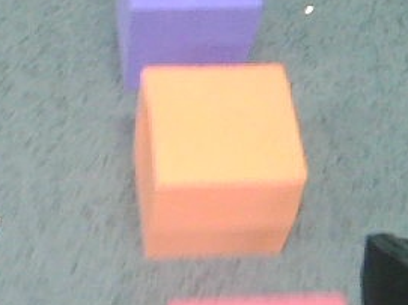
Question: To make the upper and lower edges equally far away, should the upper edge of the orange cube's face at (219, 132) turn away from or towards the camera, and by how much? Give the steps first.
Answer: Normal (right, down, forward): [0.13, -0.57, -0.81]
Result: Turn it 36 degrees towards the camera

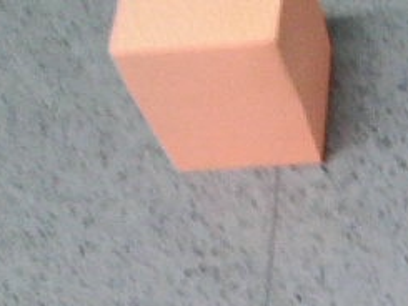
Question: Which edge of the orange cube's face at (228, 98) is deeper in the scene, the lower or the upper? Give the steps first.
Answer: Normal (right, down, forward): [-0.14, 0.77, -0.63]
Result: The lower edge

